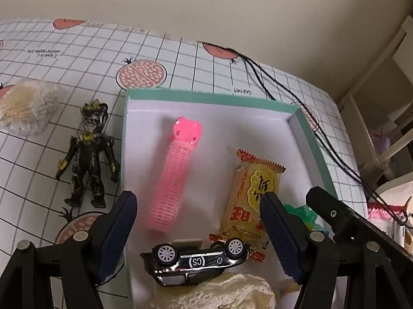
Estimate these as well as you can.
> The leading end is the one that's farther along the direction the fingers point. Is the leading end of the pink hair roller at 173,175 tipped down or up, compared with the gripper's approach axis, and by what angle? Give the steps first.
Ends: upper 191,119; lower 155,230
Axis, lower to upper (right, down, forward): (0.21, -0.84, 0.50)
Fingers: (-0.06, -0.33, 0.94)
Result: 40 degrees up
